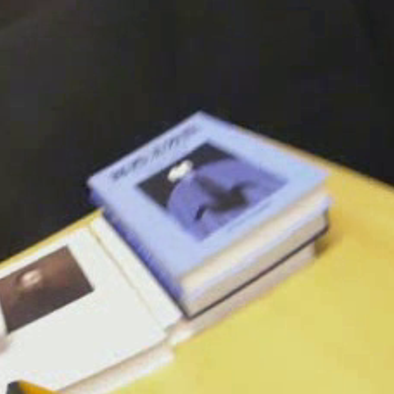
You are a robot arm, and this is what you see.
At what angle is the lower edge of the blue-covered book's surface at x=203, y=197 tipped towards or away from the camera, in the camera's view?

54° towards

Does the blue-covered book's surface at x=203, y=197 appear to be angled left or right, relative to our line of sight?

left

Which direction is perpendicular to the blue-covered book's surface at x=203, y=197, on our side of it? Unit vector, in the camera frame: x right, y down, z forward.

x=-0.32, y=-0.77, z=-0.56

